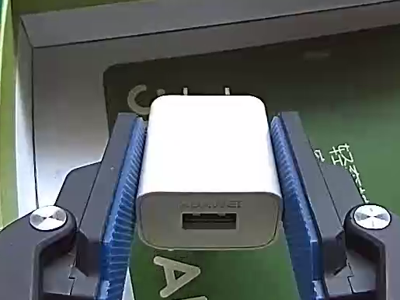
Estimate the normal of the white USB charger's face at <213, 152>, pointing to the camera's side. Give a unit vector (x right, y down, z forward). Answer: (-0.03, -0.71, -0.71)
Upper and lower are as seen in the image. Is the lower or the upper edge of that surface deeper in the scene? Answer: the upper edge
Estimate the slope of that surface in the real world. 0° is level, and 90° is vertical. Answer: 23°
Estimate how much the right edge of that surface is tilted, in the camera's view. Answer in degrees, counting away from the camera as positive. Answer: -1
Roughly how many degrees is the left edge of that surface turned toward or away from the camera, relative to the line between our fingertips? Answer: away from the camera by 2°
